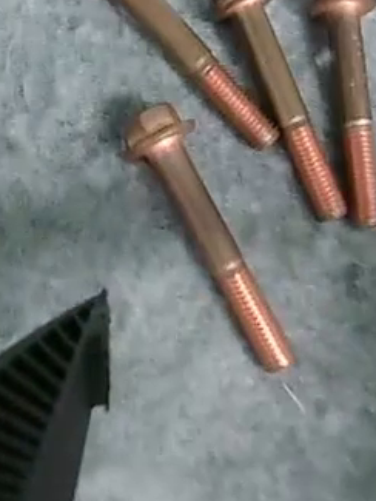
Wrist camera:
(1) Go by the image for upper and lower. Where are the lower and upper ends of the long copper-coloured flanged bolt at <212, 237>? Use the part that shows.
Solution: <283, 369> and <143, 111>
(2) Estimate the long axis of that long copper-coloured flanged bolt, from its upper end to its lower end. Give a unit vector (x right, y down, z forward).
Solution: (0.47, 0.88, 0.01)
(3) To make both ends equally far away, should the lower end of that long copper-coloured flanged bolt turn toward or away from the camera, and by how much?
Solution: 0°
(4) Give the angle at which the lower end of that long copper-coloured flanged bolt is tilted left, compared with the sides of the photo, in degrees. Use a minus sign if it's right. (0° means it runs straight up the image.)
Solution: -28
